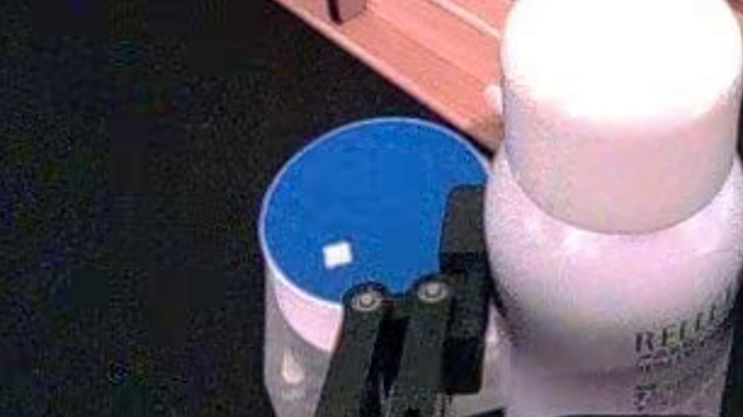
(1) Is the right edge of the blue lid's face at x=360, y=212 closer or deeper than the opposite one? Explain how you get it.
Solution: Normal (right, down, forward): x=-0.14, y=-0.63, z=-0.77
Result: closer
